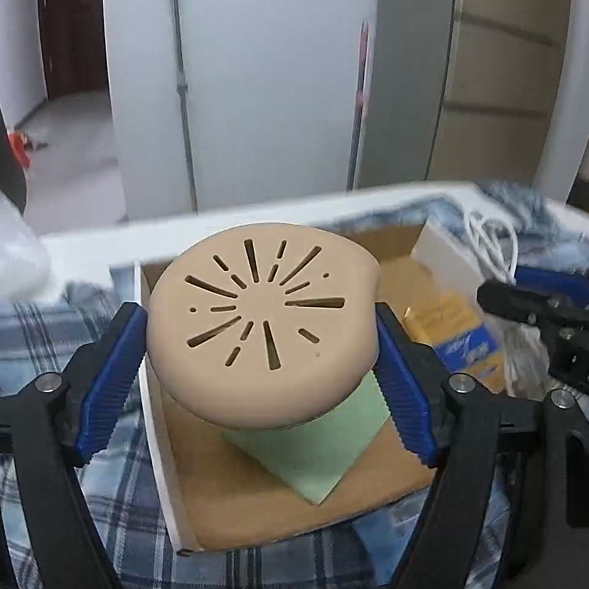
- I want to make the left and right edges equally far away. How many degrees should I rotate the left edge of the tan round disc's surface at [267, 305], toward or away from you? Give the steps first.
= Normal (right, down, forward): x=-0.02, y=-0.65, z=-0.76
Result: turn it 5° toward me
